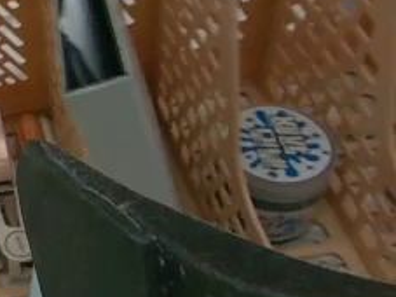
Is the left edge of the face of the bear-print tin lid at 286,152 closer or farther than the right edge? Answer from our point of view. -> closer
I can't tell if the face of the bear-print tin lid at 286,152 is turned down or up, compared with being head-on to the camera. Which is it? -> up
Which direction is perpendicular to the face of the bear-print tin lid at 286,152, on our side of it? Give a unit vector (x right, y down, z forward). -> [0.11, -0.58, -0.81]
